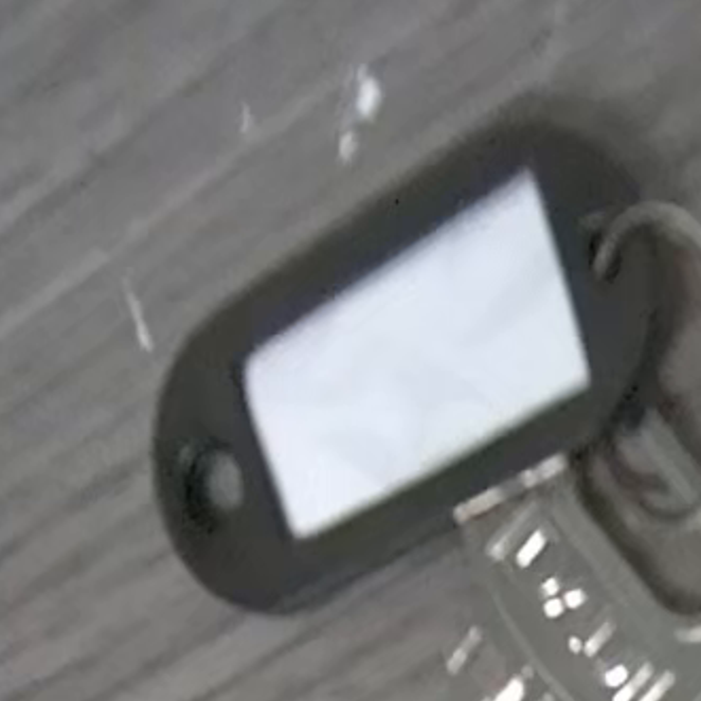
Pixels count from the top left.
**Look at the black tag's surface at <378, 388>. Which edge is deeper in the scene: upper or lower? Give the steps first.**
Normal (right, down, forward): x=-0.61, y=-0.19, z=-0.77
Result: The upper edge

